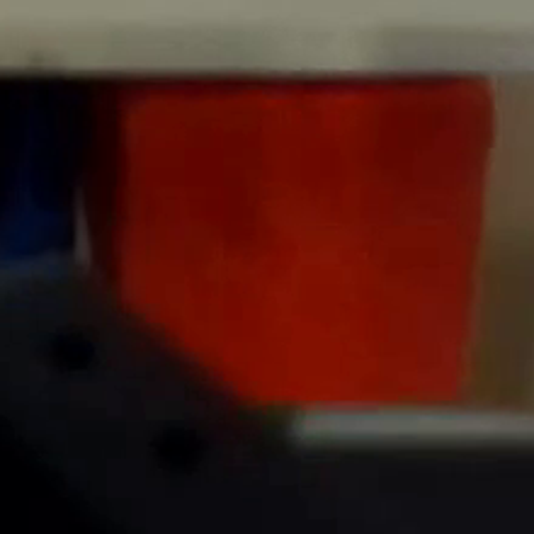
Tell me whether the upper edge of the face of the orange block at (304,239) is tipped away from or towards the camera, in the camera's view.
towards the camera

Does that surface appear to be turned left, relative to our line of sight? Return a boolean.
false

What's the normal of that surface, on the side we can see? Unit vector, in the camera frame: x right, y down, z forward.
(0.29, 0.47, -0.84)

